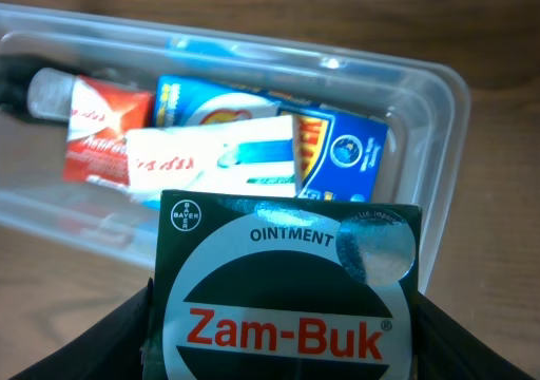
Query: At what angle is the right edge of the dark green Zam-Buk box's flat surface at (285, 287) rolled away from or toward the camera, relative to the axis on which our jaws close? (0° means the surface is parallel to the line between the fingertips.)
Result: 2° toward the camera
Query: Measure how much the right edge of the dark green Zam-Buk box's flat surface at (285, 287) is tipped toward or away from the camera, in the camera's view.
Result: 2° toward the camera
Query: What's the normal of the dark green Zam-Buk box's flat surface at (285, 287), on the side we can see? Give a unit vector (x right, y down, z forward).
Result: x=-0.07, y=-0.16, z=-0.99
